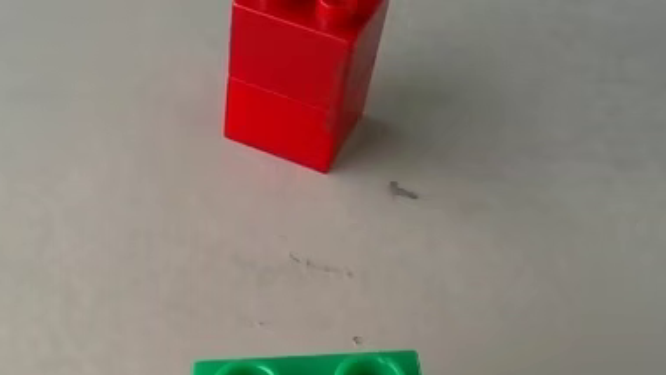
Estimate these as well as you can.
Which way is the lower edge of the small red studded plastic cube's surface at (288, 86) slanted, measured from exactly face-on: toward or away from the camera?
away

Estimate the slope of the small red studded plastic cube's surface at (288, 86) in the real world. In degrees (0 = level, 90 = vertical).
86°

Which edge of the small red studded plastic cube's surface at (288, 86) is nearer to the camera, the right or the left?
right

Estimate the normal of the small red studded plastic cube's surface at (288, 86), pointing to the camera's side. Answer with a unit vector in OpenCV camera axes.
(-0.31, 0.55, -0.78)

